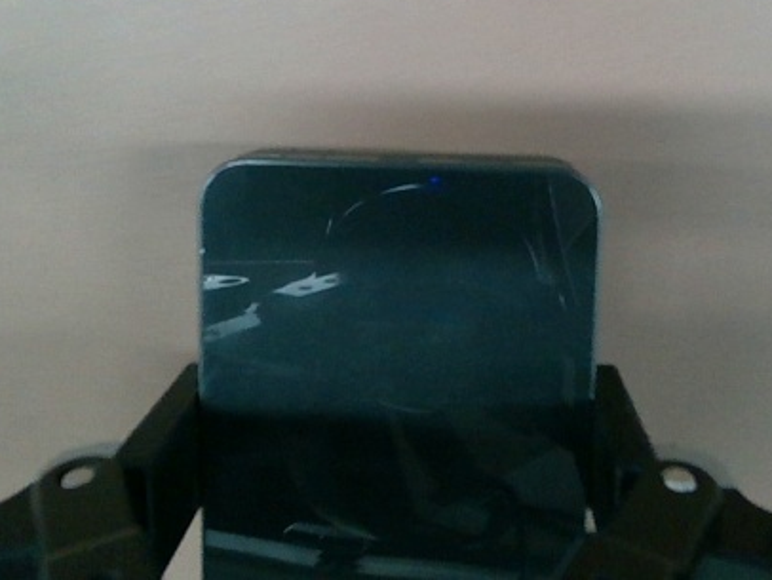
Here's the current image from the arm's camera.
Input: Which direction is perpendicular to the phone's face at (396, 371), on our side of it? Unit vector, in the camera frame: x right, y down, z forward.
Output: [-0.09, 0.24, -0.97]
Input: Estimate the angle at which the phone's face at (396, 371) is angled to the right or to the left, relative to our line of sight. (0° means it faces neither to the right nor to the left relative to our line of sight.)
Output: left by 5°
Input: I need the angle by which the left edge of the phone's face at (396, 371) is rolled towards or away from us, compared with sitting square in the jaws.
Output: away by 1°
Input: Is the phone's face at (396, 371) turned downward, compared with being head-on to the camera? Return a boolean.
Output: true
